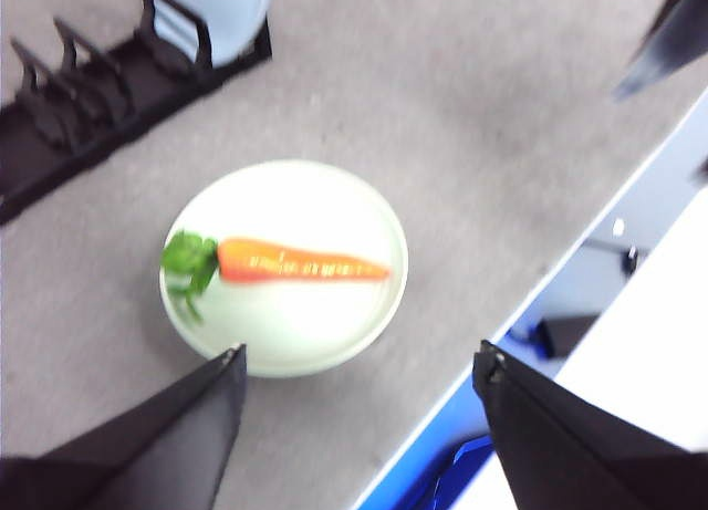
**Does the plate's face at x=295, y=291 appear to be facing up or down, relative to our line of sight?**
Up

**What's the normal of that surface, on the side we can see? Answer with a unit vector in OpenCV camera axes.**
[0.02, -0.50, -0.86]

